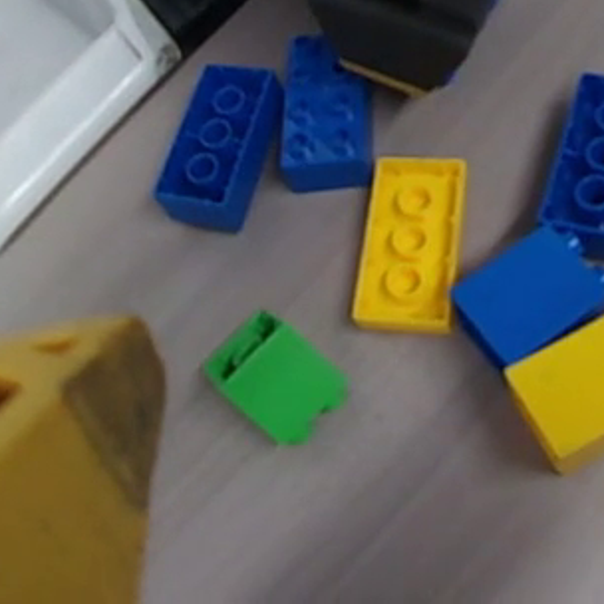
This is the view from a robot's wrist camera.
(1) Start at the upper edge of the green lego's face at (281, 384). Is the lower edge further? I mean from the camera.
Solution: Yes.
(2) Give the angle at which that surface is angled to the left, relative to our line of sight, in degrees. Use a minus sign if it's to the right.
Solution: -16
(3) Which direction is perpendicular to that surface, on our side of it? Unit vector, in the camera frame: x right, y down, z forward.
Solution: [0.30, 0.13, -0.94]
